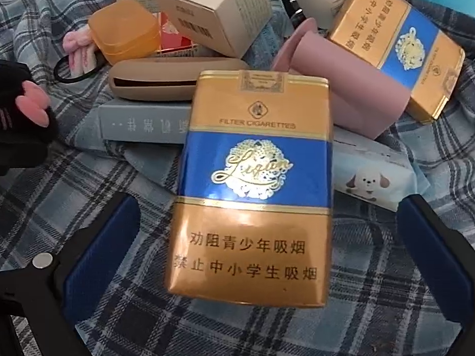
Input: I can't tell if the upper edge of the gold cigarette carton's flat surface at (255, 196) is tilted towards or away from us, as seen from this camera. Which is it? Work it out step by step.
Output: Normal (right, down, forward): (-0.09, -0.26, -0.96)
Result: away from us
